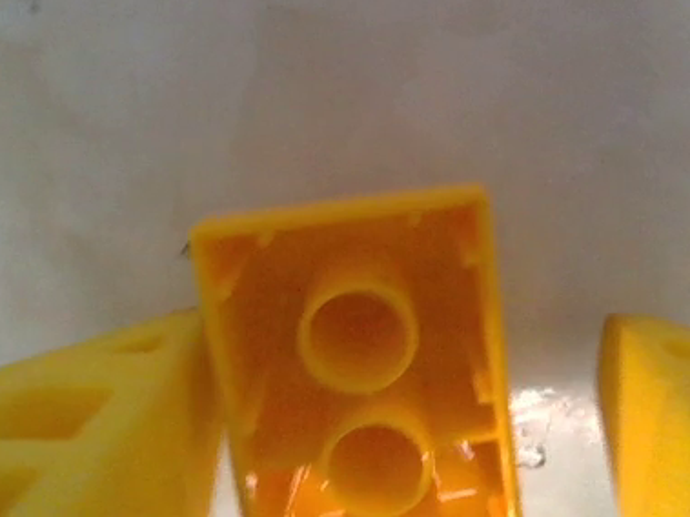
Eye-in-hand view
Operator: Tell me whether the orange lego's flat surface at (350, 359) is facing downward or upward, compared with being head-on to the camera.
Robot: downward
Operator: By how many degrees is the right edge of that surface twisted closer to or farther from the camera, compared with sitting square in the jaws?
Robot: farther from the camera by 7 deg
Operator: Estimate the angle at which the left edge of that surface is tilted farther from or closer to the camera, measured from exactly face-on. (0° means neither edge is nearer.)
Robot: closer to the camera by 3 deg
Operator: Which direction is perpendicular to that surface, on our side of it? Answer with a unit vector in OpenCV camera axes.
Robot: x=0.04, y=0.31, z=-0.95
